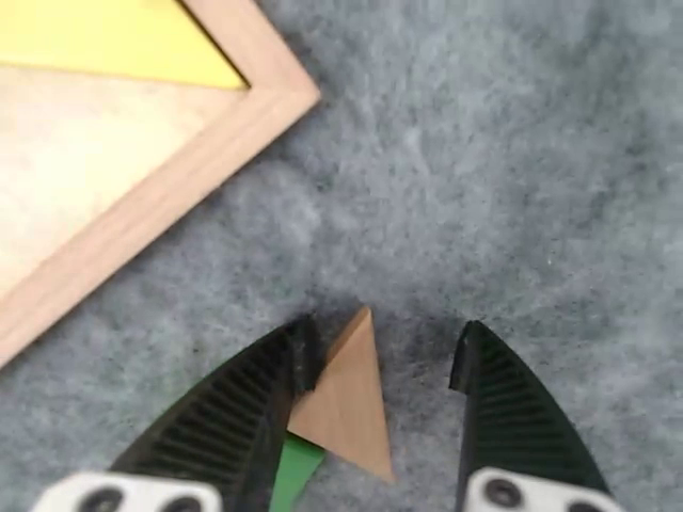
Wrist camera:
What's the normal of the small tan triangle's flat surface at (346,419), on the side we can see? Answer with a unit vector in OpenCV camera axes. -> (0.30, 0.30, -0.91)
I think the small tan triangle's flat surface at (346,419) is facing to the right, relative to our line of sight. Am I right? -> Yep
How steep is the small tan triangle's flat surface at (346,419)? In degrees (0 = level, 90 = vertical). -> 12 degrees
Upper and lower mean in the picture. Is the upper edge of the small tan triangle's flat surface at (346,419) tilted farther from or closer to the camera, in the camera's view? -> Closer
